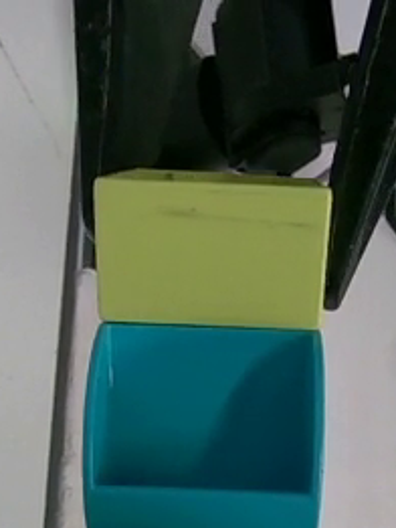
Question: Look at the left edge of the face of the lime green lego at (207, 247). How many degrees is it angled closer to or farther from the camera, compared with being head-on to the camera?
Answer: farther from the camera by 3°

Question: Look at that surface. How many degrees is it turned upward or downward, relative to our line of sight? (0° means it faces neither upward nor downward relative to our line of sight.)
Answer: downward by 8°

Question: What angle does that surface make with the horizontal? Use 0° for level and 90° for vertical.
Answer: 64°

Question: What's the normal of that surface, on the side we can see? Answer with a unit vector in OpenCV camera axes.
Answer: (-0.06, 0.16, -0.99)

